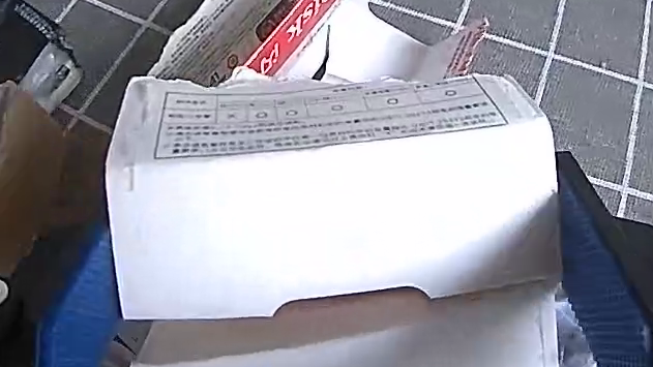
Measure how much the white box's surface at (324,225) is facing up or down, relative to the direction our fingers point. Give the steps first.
Normal (right, down, forward): x=0.11, y=0.11, z=-0.99
Fingers: x=0.03, y=-0.53, z=0.85
Result: 26° up.
